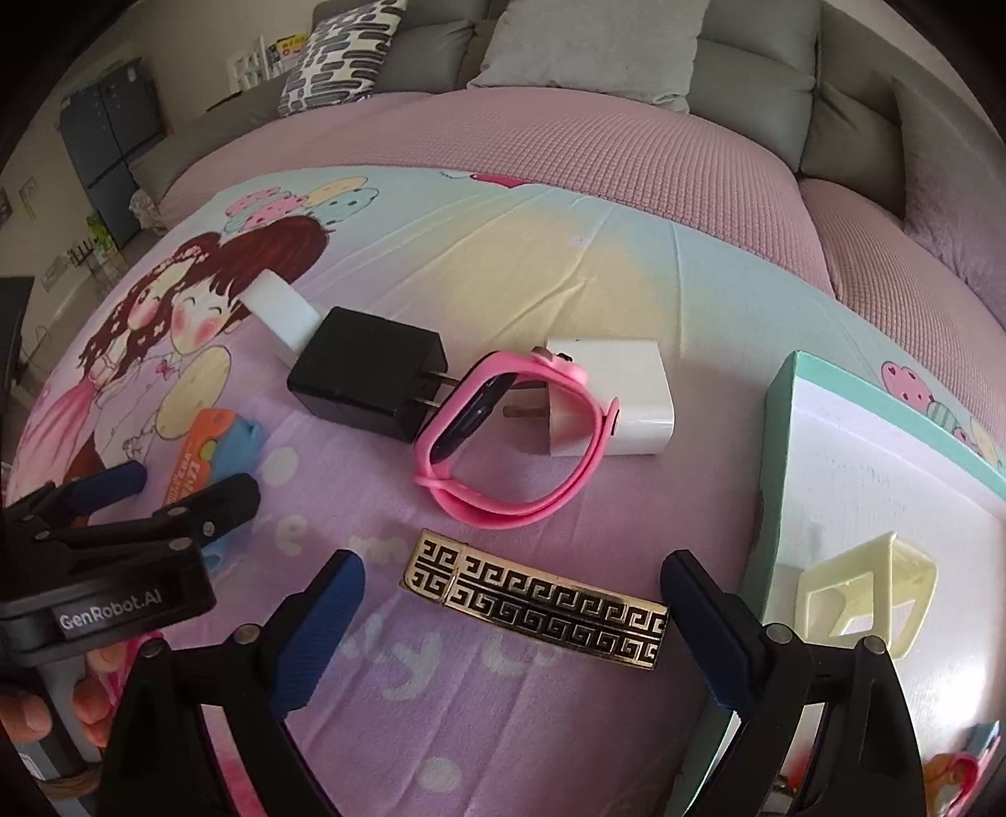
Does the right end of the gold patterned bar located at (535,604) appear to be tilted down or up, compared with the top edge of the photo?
down
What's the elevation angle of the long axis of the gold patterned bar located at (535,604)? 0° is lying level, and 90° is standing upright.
1°
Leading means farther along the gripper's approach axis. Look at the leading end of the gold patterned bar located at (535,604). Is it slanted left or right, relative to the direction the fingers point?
left
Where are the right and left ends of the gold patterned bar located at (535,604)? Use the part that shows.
(662,644) and (412,553)
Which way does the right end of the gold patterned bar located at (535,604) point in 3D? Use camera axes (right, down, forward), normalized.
[0.92, 0.28, -0.27]
